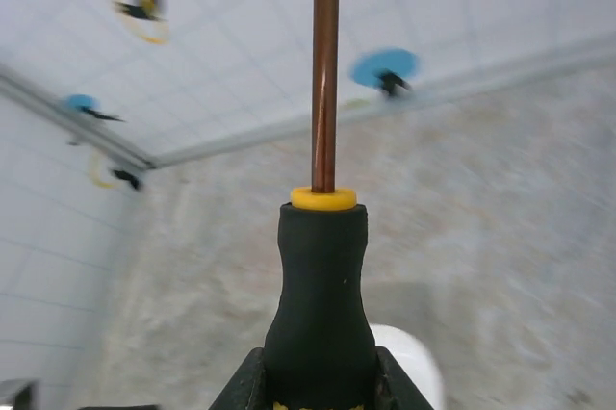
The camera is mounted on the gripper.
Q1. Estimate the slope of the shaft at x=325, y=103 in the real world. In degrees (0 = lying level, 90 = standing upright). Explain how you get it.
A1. Ends: upper x=327, y=0; lower x=323, y=193
Axis, lower to upper (right, down, forward): [0.02, -1.00, 0.07]
Up: [-0.54, -0.42, -0.73]
Result: 21°

